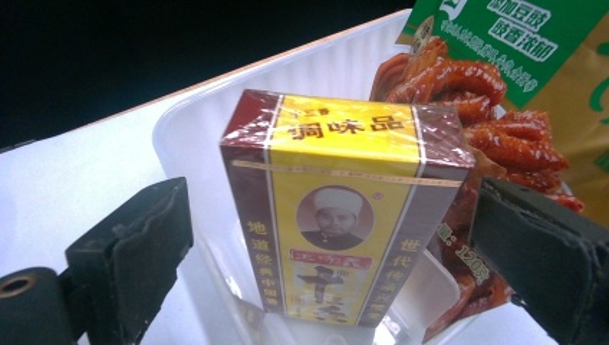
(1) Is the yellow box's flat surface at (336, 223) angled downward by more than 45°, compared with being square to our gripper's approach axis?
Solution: Nope.
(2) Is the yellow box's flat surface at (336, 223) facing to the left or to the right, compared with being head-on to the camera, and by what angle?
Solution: To the left by 7°.
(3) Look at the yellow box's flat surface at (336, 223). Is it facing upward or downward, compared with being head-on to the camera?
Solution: Downward.
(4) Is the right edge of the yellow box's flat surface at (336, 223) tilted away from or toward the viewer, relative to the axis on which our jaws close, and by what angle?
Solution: Toward the viewer by 8°.
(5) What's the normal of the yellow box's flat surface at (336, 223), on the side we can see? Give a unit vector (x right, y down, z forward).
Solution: [-0.13, 0.74, -0.66]
